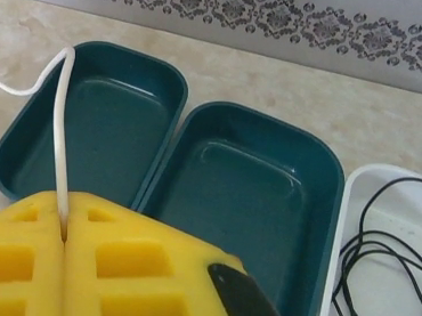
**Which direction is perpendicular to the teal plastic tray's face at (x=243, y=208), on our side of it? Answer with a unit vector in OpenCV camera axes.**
(0.19, -0.51, -0.84)

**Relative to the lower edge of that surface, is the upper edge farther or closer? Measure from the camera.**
farther

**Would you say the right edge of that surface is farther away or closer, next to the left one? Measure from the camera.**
farther away

